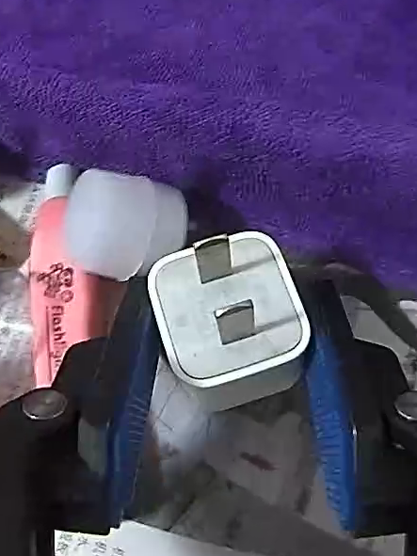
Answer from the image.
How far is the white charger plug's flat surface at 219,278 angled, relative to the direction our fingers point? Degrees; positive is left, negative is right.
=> 4
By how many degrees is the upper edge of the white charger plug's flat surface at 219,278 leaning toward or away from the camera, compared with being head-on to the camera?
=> 17° away
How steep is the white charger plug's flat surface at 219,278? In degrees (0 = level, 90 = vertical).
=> 5°
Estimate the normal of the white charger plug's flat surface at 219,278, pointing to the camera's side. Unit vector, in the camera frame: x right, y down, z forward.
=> (-0.08, -0.29, -0.95)
